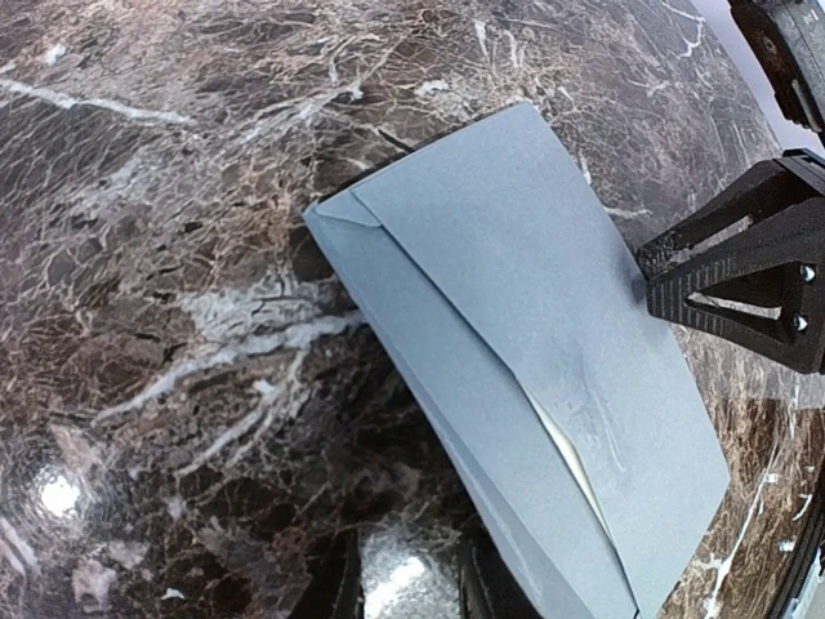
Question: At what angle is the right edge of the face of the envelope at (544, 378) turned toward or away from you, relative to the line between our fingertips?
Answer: away by 23°

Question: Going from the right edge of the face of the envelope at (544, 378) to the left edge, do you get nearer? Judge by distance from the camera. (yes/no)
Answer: yes

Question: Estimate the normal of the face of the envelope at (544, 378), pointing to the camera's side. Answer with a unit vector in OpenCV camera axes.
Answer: (0.40, -0.18, -0.90)

